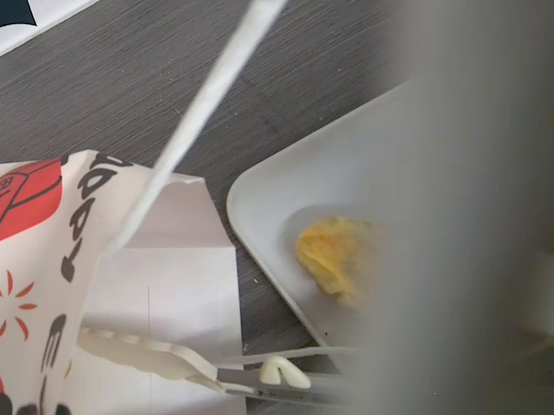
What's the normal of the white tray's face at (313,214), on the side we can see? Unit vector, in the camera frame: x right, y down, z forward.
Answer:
x=0.19, y=-0.49, z=-0.85
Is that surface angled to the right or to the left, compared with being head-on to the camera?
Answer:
right
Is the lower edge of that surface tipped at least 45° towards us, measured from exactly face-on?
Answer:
no
